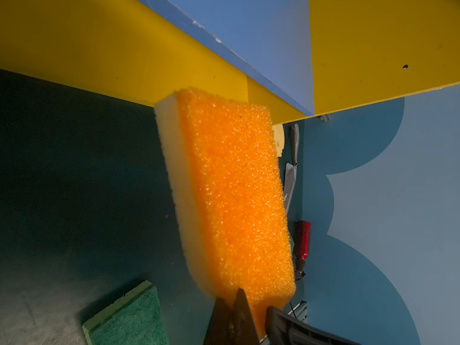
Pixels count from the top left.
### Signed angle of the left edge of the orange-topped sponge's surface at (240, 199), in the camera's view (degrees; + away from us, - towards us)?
-47

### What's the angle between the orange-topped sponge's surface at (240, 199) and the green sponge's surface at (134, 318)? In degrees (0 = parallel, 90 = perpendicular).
11 degrees

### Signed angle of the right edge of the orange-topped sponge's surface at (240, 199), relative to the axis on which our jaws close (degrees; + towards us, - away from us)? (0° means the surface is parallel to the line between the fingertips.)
-43

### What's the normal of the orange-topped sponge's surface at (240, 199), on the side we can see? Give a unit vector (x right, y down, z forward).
[0.70, -0.17, -0.70]

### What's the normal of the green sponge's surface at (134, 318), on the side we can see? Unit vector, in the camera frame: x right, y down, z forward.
[0.81, -0.05, -0.58]

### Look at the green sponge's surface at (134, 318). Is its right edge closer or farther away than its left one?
farther away

